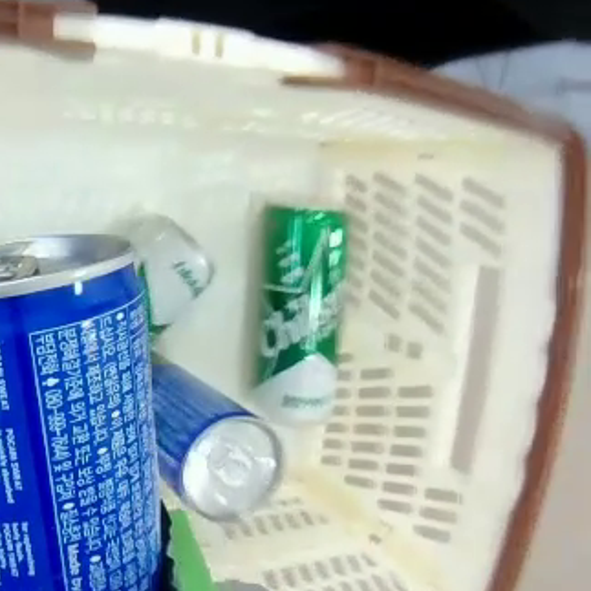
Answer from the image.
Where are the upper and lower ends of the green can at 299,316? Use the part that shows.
306,208 and 288,423
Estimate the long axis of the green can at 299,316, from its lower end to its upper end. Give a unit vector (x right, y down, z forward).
[0.09, -0.99, -0.09]
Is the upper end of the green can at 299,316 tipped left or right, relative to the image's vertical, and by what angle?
5° right
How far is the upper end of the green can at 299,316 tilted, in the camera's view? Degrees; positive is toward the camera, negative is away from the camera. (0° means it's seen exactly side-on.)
7
